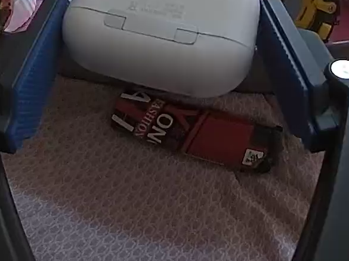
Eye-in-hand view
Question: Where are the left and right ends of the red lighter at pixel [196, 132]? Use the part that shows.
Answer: [114, 103] and [280, 153]

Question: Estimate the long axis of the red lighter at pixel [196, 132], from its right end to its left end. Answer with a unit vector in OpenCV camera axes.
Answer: (-0.90, -0.33, 0.29)

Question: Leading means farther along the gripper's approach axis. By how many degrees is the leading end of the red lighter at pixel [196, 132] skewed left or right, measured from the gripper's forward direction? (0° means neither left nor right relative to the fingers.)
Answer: left by 62°

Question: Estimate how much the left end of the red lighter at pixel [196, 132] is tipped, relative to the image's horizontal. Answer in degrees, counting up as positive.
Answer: 17

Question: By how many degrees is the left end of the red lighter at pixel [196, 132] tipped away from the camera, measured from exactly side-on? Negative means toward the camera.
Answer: 14

